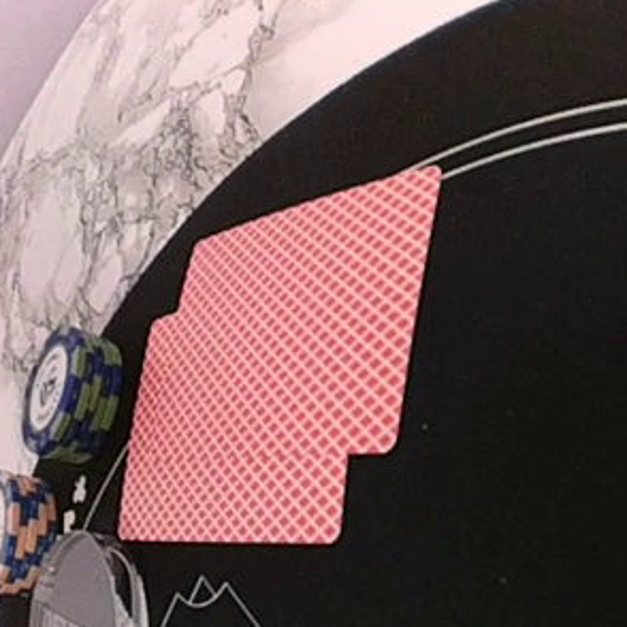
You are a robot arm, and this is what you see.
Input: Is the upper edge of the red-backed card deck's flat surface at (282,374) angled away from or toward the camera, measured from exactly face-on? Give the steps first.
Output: Normal (right, down, forward): [-0.70, -0.36, -0.62]
Result: Away
